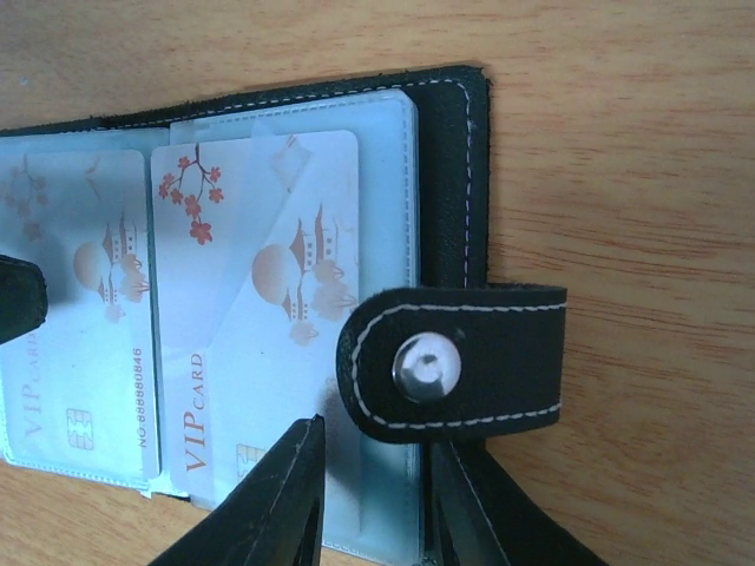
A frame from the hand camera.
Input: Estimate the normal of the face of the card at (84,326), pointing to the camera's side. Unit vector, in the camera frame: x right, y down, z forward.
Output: x=-0.32, y=0.13, z=-0.94
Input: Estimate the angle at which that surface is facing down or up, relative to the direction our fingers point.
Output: 18 degrees up
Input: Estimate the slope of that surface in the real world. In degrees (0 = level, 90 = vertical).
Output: 3 degrees
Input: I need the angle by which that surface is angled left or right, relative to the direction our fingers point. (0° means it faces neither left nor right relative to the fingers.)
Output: 20 degrees left
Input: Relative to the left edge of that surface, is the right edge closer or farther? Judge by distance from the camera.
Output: closer
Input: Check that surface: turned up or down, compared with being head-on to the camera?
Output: down
